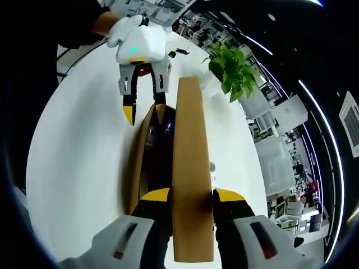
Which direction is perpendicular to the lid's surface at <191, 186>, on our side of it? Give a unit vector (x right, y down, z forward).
(-0.11, -0.57, -0.82)
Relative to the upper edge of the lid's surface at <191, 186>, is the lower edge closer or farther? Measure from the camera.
closer
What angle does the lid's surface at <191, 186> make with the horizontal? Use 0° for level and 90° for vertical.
39°
